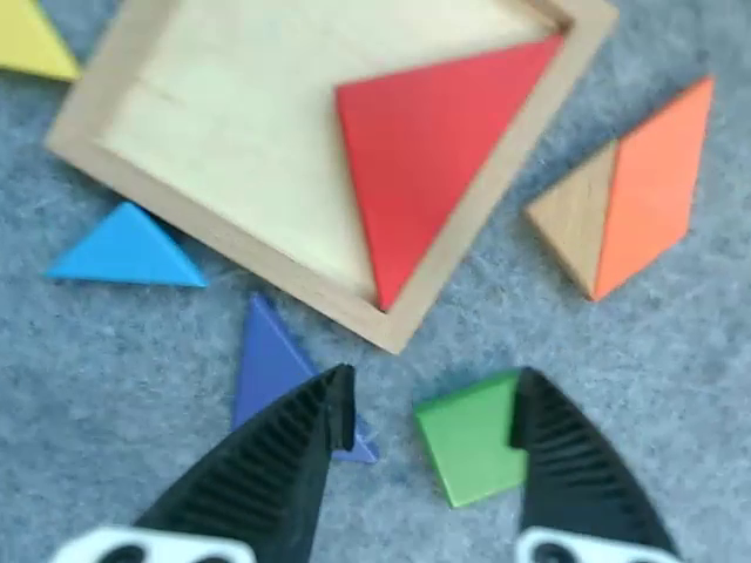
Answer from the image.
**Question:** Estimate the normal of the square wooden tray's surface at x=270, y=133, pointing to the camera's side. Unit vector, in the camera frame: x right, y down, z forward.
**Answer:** (0.00, 0.08, -1.00)

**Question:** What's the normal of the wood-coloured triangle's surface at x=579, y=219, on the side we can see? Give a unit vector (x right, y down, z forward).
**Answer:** (-0.03, 0.09, -1.00)

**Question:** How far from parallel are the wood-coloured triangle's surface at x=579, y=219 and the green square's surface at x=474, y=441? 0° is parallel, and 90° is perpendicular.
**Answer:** 3°

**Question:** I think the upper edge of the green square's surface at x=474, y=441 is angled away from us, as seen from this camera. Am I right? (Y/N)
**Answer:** N

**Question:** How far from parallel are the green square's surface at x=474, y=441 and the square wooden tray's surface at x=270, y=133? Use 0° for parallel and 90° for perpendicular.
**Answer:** 2°

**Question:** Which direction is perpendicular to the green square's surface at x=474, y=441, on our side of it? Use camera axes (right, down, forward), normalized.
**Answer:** (0.02, 0.11, -0.99)

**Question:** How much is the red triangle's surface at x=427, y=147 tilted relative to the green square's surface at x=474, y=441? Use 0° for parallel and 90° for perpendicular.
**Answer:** 0°

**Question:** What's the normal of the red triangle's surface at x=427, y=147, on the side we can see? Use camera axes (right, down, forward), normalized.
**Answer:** (0.01, 0.11, -0.99)

